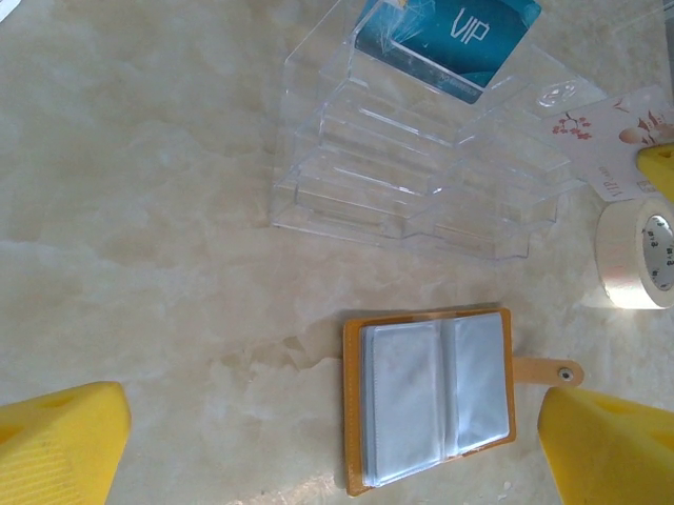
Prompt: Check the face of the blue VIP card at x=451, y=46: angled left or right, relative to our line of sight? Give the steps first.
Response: Normal (right, down, forward): [0.27, 0.70, -0.66]
Result: Right

